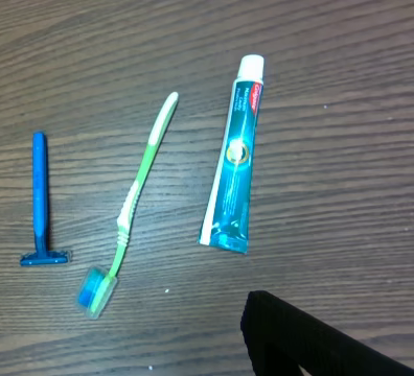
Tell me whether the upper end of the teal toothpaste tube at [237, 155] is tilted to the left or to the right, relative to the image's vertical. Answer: right
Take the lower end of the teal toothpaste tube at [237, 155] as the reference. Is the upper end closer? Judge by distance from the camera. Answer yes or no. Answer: no
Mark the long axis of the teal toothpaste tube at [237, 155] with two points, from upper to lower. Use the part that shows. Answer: [253, 54] and [221, 248]
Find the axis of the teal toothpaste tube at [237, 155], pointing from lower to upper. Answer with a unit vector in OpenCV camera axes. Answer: x=0.16, y=-0.98, z=0.12
